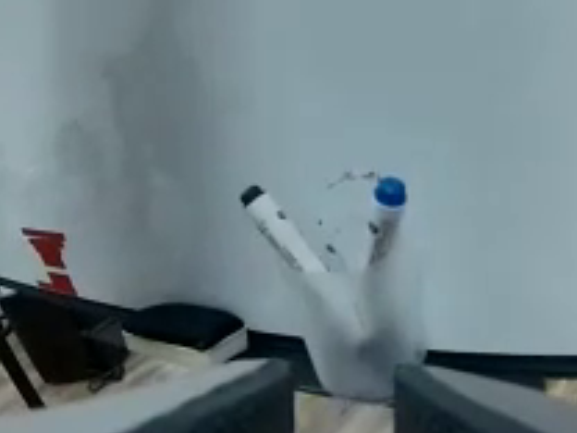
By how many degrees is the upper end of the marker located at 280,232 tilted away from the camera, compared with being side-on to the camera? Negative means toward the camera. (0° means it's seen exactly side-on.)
-3
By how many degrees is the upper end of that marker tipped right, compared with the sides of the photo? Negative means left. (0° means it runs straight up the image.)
-38
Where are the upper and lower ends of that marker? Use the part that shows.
246,188 and 315,276
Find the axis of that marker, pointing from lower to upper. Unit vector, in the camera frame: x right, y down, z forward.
(-0.62, -0.79, -0.04)
